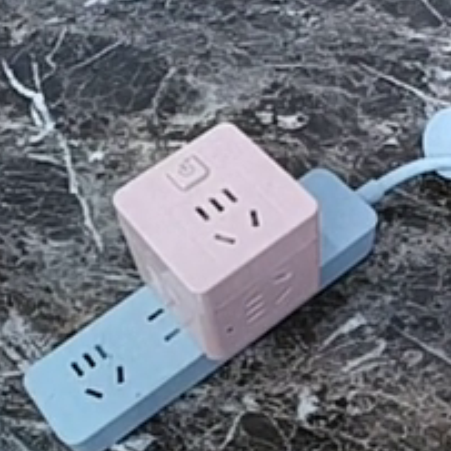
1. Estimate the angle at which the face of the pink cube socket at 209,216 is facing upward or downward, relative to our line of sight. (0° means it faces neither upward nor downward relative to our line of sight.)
34° upward
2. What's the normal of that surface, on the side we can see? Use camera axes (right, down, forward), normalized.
[-0.10, -0.54, -0.83]
